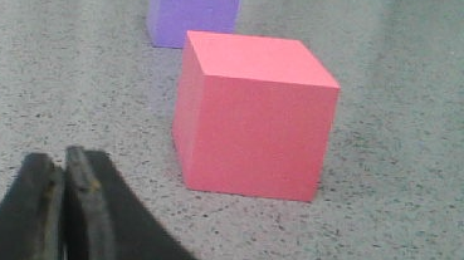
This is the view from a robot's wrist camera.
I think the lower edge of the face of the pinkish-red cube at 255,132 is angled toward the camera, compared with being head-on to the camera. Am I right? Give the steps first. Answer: Normal (right, down, forward): x=0.14, y=0.47, z=-0.87
Result: no
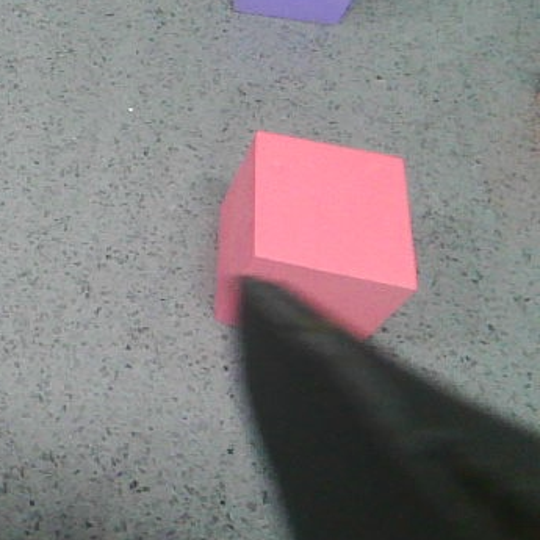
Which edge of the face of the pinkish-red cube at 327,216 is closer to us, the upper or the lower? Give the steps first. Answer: Normal (right, down, forward): x=0.29, y=-0.45, z=-0.84
Result: lower
